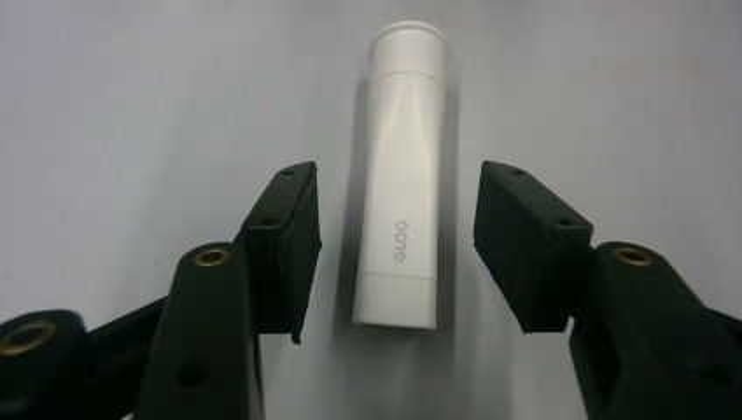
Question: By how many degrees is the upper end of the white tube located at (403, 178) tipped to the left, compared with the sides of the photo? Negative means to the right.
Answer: -2

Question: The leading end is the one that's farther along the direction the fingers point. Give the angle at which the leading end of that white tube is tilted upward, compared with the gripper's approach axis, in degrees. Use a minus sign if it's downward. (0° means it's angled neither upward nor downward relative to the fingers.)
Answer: 52

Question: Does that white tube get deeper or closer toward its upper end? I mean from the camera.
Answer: Deeper.

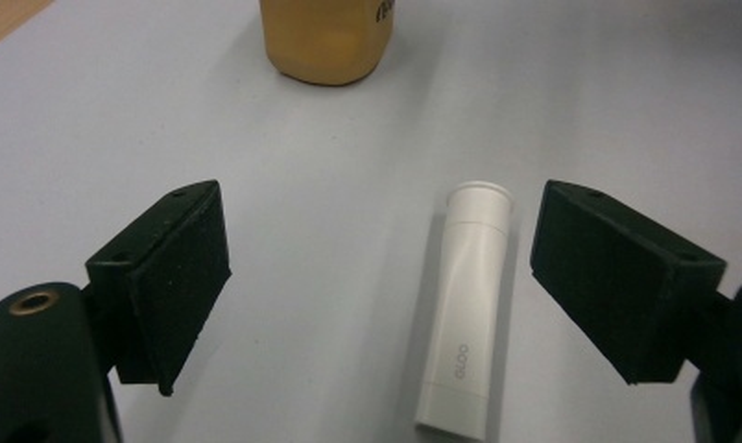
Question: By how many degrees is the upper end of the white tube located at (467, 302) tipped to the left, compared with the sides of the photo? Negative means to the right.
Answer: -8

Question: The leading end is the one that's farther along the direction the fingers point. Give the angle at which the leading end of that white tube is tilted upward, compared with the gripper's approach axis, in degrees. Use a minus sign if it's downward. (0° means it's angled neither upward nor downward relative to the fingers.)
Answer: 42

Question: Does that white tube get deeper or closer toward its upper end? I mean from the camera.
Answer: Deeper.

